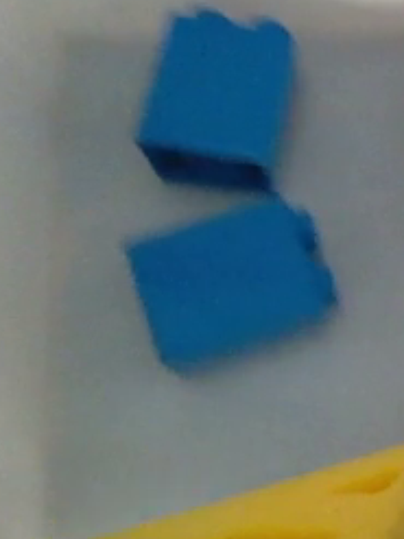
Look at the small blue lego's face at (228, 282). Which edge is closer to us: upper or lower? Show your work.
Normal (right, down, forward): (-0.17, -0.22, -0.96)
Result: the lower edge

